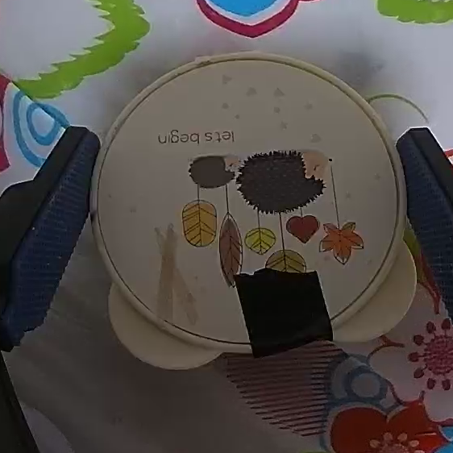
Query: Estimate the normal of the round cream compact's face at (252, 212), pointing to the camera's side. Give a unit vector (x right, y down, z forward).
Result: x=-0.05, y=-0.18, z=-0.98
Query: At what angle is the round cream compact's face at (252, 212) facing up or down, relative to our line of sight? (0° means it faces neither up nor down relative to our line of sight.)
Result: 12 degrees up
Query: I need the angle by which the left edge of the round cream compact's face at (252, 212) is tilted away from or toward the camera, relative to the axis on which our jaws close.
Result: 1 degree away
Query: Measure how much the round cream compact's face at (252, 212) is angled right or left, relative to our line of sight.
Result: 0 degrees
